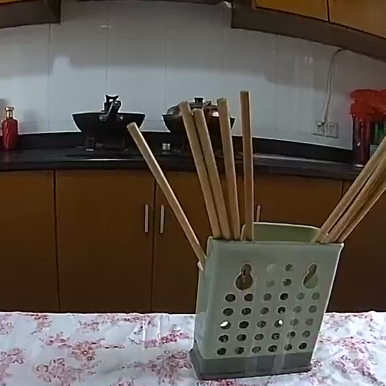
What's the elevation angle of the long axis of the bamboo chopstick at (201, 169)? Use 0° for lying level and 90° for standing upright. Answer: 63°
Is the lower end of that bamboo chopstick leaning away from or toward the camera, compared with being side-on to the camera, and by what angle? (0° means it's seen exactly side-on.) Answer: 27° away
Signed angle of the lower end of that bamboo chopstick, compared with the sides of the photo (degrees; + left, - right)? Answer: -14
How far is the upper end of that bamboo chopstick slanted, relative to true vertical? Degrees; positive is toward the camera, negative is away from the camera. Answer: 23
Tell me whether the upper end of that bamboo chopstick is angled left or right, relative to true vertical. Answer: left
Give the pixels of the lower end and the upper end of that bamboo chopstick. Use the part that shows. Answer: (217, 238) and (182, 101)
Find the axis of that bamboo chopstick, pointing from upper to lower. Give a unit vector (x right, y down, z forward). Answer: x=0.22, y=0.85, z=0.48
